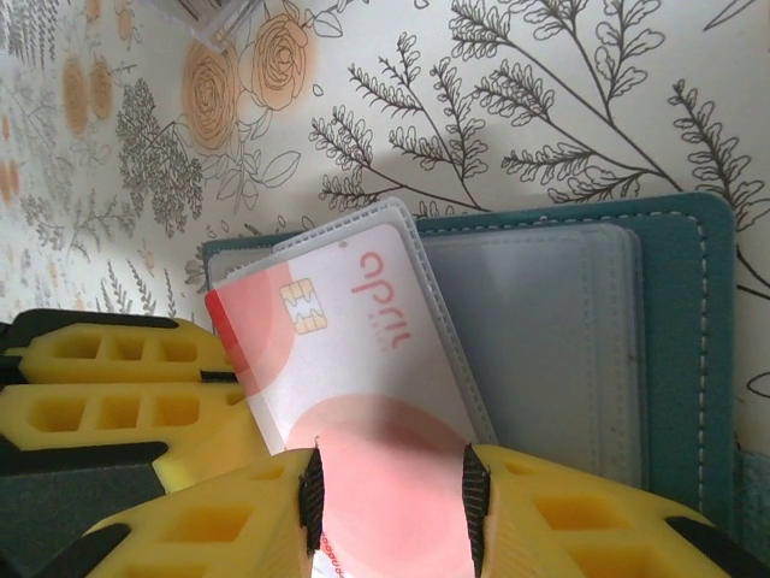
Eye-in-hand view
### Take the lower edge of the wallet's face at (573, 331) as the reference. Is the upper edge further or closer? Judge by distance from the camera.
Closer

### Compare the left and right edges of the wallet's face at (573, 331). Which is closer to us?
Right

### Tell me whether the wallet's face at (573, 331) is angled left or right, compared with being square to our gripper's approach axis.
Left

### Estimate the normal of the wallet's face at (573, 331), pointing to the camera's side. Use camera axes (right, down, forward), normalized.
[-0.63, 0.14, -0.77]

